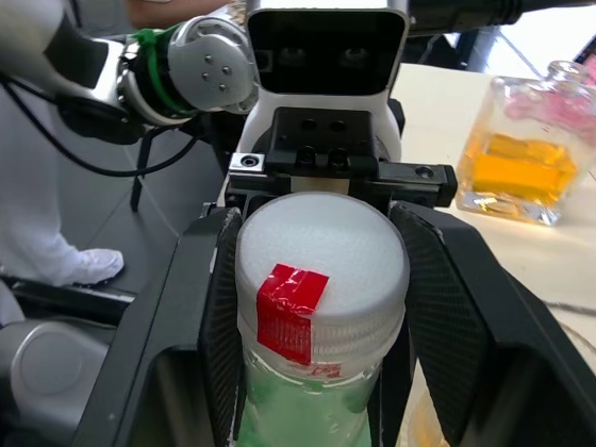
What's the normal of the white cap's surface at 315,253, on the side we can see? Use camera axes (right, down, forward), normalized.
[0.06, -0.76, -0.65]
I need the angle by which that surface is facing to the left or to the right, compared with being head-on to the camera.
7° to the right
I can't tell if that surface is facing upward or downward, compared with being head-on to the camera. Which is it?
Upward
